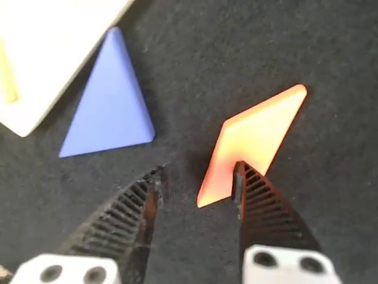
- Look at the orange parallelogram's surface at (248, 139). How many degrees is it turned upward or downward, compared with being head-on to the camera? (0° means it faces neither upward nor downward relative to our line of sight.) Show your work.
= Normal (right, down, forward): [-0.01, 0.53, -0.85]
Result: down by 32 degrees
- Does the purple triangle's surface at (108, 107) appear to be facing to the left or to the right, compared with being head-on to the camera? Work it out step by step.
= Normal (right, down, forward): [-0.10, 0.47, -0.88]
Result: left
